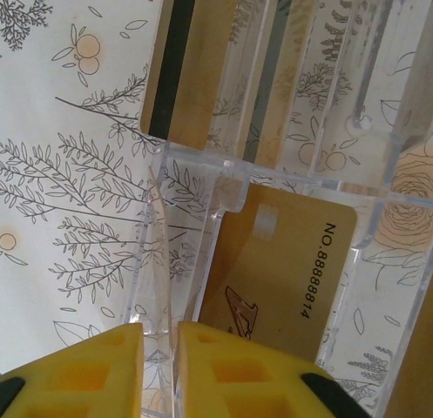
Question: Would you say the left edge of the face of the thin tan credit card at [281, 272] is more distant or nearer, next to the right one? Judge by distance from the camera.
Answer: more distant

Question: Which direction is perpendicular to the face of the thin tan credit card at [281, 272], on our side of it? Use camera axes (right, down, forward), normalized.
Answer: [-0.79, -0.11, -0.61]

